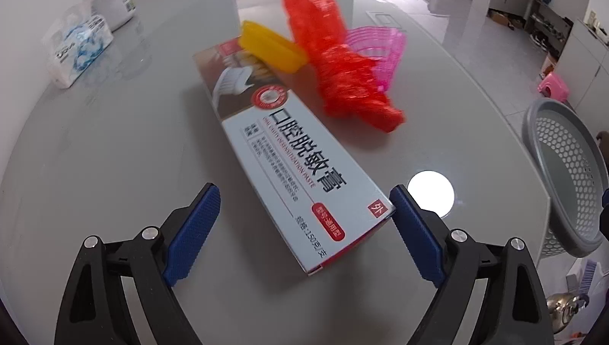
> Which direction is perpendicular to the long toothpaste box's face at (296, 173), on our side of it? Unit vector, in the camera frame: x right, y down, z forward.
(-0.06, -0.49, -0.87)
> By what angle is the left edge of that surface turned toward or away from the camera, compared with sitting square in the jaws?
4° away.
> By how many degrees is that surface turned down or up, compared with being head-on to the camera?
29° up.
